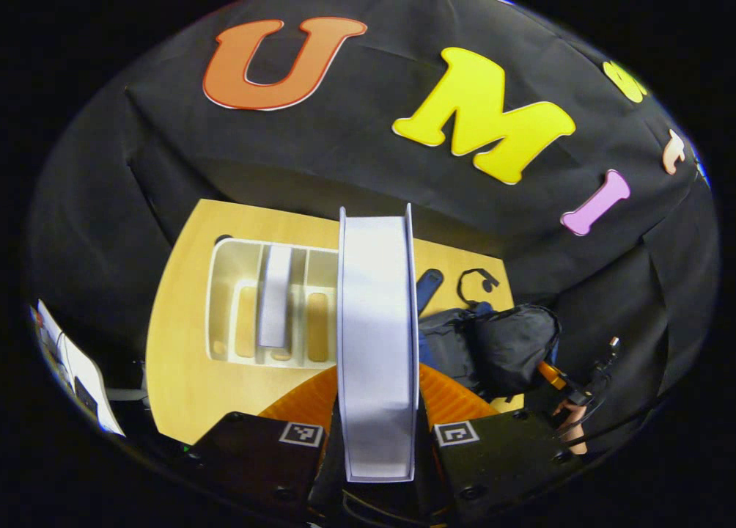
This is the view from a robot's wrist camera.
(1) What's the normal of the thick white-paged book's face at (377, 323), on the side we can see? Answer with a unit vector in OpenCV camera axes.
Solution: (-0.02, -0.31, -0.95)
